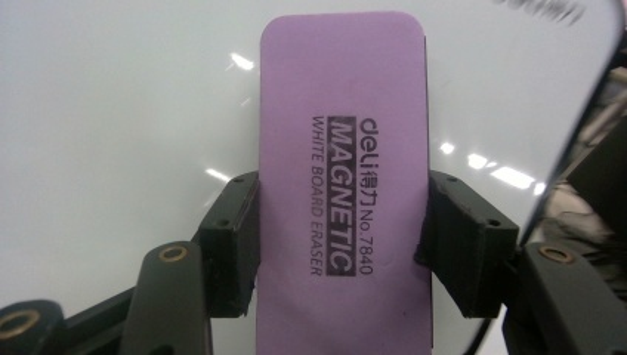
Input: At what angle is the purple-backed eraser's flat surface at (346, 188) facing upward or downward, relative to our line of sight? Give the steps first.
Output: Normal (right, down, forward): x=-0.14, y=0.02, z=-0.99
Result: Down by 3°.
